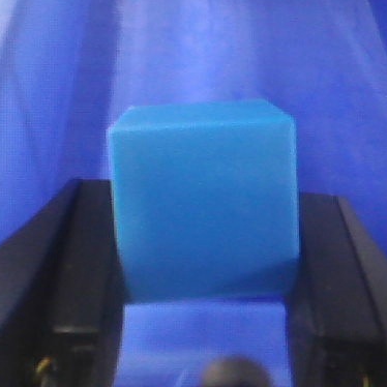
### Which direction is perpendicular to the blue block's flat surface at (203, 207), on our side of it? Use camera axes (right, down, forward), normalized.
(0.03, 0.41, -0.91)

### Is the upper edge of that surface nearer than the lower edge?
Yep.

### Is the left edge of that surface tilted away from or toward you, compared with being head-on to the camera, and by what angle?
3 deg toward me.

